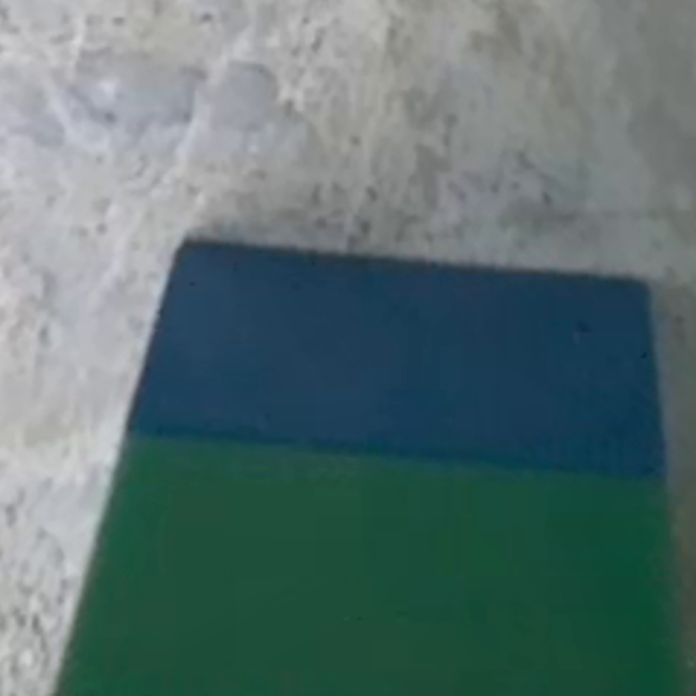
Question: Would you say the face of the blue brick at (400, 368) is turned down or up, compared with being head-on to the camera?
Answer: up

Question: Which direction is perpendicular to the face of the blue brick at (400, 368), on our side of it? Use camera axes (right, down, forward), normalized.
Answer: [0.05, -0.80, -0.60]

